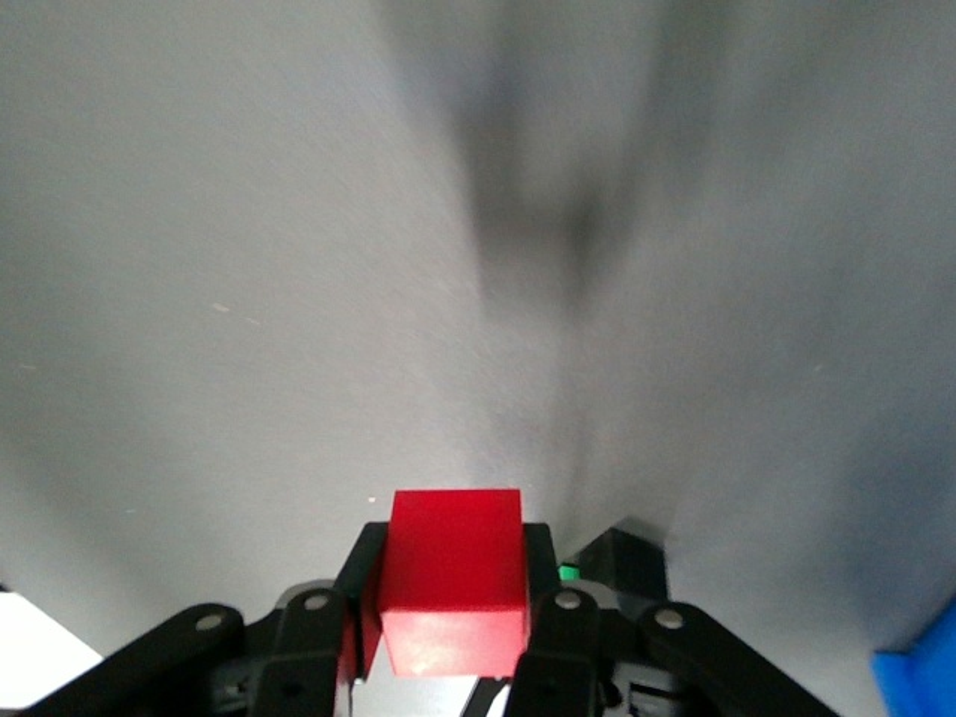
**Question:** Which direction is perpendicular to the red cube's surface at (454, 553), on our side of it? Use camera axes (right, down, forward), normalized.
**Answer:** x=0.00, y=-0.76, z=-0.65

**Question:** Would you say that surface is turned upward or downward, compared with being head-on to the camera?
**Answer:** Up

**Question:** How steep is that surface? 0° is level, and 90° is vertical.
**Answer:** 89 degrees

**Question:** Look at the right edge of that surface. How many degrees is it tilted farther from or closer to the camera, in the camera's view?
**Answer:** 2 degrees closer

